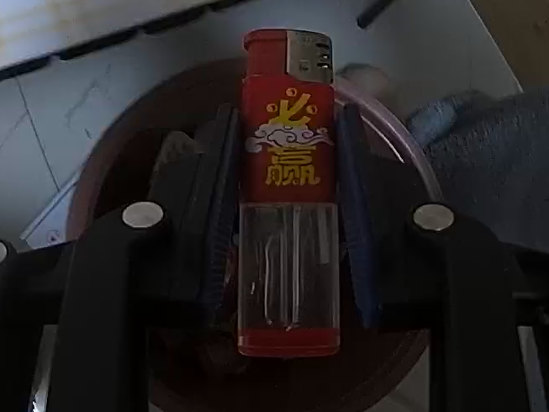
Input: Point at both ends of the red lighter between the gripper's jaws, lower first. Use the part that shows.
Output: (284, 358) and (291, 29)
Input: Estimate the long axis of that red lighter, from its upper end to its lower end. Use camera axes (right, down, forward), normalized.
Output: x=-0.03, y=0.99, z=-0.16
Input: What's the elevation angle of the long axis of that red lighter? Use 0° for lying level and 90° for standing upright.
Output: 1 deg
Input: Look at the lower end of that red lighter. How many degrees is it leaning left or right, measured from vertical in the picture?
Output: Left by 1 deg
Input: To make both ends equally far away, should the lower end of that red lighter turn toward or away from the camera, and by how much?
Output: Turn it away from the camera by 11 deg
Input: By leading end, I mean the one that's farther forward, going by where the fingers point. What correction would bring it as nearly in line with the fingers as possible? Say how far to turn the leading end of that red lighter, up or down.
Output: Turn it down by 41 deg
